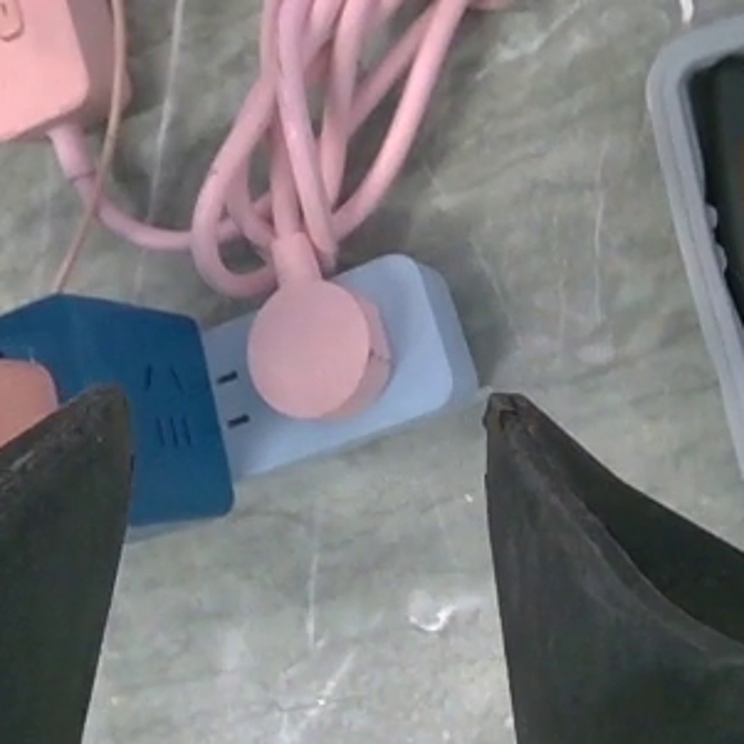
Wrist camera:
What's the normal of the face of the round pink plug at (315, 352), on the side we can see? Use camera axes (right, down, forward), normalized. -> (-0.41, -0.06, -0.91)
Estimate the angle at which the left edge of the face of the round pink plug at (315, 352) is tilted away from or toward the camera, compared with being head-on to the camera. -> 27° away.
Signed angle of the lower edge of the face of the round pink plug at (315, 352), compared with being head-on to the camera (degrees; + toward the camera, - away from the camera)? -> 5
